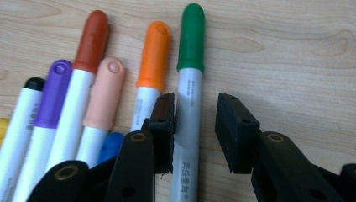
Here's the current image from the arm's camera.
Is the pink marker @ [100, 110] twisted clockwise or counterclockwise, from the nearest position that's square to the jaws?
Clockwise.

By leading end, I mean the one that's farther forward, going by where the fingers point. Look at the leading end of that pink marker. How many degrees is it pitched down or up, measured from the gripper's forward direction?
Up by 61 deg.

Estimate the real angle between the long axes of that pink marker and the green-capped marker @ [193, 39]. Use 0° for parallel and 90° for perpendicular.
9 deg.

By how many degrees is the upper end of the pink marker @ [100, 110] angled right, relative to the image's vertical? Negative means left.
16

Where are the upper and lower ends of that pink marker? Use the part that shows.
[115, 58] and [84, 166]

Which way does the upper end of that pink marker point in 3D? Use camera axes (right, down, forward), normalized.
[0.21, -0.96, 0.18]

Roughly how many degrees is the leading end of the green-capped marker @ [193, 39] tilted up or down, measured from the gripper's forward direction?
Up by 58 deg.

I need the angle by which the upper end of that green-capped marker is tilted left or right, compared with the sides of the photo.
Right by 3 deg.

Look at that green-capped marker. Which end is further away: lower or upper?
Upper.

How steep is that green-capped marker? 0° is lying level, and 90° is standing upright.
3 deg.

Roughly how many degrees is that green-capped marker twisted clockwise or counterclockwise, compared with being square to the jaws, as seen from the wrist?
Clockwise by 5 deg.

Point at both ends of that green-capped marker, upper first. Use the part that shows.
[195, 3] and [191, 71]

